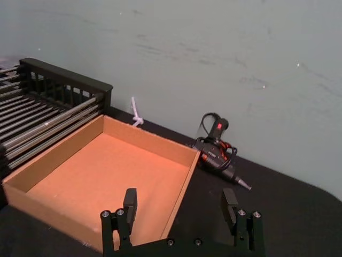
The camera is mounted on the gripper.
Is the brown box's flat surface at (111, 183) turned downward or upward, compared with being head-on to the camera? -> Up.
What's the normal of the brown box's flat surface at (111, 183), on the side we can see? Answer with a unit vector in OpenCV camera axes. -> x=0.19, y=-0.84, z=-0.51
